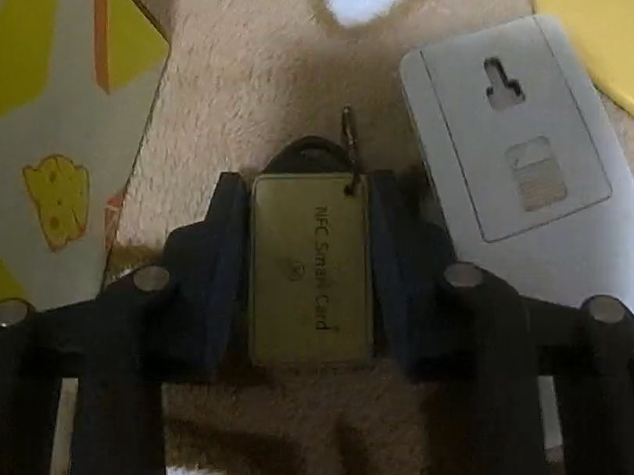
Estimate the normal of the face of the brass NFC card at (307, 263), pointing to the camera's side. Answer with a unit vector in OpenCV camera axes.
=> x=-0.03, y=-0.12, z=-0.99
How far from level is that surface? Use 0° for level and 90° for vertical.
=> 10°
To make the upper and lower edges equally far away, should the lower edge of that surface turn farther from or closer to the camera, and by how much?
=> turn it farther from the camera by 4°
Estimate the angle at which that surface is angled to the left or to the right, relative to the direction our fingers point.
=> left by 4°
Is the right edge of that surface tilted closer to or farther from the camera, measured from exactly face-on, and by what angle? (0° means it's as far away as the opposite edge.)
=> closer by 3°
